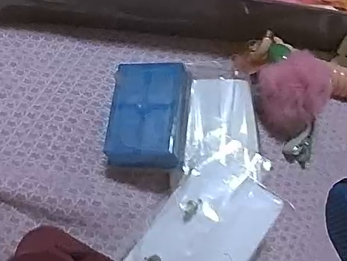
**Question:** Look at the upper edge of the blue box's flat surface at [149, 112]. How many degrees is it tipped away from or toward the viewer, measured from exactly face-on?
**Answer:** Away by 23 degrees.

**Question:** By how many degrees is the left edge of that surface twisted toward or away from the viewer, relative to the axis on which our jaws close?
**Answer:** Away by 6 degrees.

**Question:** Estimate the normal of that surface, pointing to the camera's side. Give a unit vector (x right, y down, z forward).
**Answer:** (-0.03, -0.36, -0.93)

